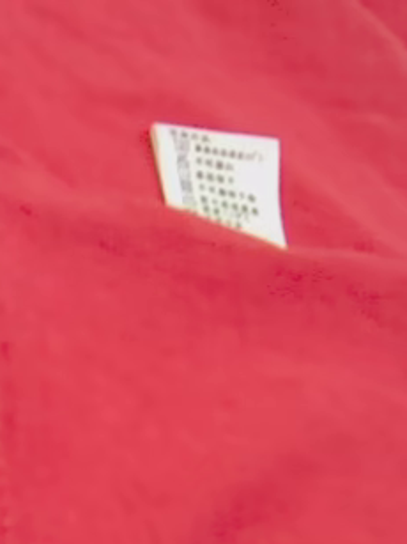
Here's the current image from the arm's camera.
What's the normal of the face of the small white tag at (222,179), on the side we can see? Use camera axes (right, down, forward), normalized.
x=0.53, y=-0.62, z=-0.58
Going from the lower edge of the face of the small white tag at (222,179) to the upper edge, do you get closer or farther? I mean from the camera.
farther
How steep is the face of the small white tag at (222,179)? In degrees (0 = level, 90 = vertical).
1°
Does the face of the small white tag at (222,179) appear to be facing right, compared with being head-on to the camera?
yes
